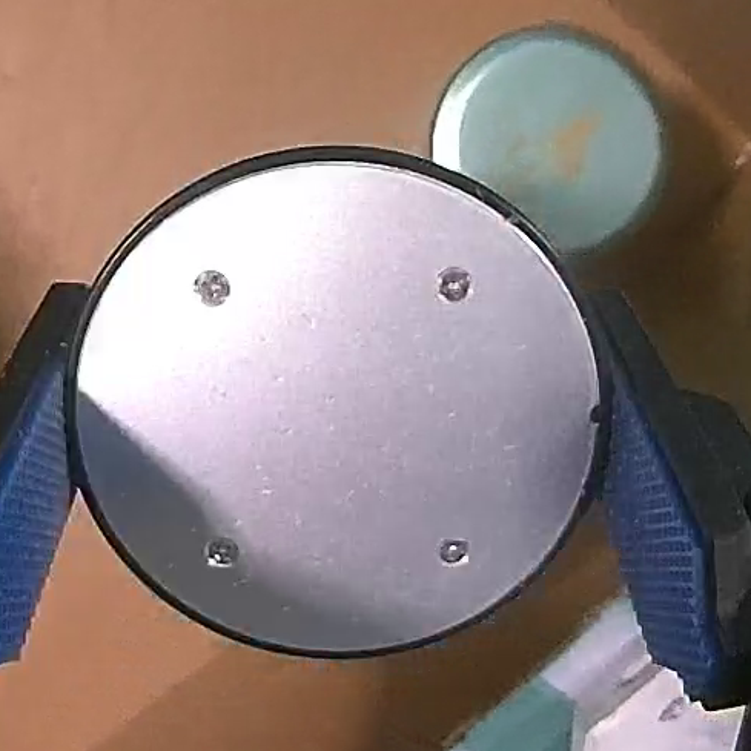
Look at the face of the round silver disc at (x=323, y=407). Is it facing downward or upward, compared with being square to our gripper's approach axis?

up

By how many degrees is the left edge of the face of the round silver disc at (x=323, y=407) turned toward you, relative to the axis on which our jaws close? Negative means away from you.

-1

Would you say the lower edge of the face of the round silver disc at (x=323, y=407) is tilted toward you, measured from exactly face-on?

no

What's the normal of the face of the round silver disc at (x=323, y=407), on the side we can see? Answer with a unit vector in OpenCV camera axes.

x=0.03, y=0.21, z=-0.98

